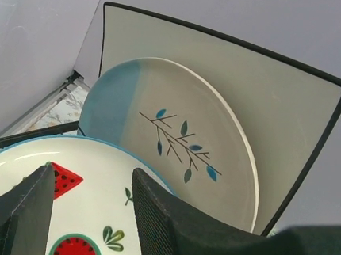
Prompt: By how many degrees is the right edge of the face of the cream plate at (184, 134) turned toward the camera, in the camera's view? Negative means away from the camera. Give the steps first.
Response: Normal (right, down, forward): (-0.62, 0.14, -0.77)
Result: 36

